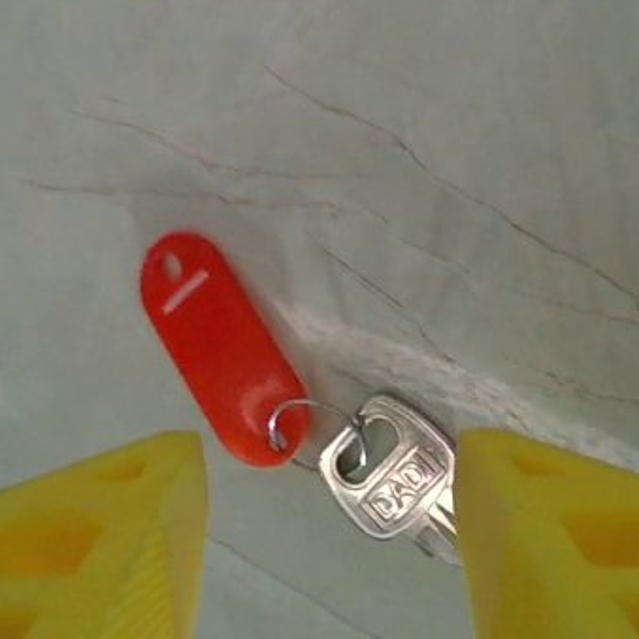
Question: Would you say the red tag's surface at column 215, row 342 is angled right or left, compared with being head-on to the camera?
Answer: left

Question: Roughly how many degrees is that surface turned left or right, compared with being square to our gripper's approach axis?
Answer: left by 30 deg

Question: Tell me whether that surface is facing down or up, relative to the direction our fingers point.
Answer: up

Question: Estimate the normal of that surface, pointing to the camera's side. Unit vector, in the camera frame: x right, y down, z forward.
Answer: [-0.46, 0.15, -0.88]

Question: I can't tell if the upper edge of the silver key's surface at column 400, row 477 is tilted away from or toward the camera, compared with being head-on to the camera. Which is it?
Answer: toward the camera

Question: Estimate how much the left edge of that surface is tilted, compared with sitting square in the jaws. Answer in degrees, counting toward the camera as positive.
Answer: -27

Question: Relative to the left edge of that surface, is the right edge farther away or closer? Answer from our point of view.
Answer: closer

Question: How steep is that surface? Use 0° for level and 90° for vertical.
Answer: 3 deg

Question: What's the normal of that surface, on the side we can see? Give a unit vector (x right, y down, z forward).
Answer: [-0.45, 0.26, -0.85]

